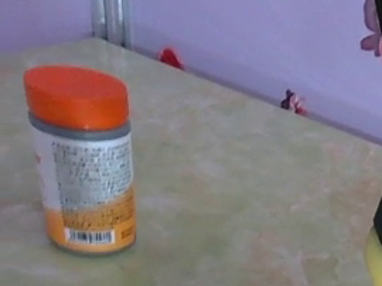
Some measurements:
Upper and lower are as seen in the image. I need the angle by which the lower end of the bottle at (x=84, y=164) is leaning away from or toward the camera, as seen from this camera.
Away by 24°.
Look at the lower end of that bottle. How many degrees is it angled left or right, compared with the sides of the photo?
Right by 9°.
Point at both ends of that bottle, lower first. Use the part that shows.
(x=98, y=254) and (x=68, y=65)
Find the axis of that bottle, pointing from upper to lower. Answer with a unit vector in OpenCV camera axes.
[-0.02, 0.93, 0.37]
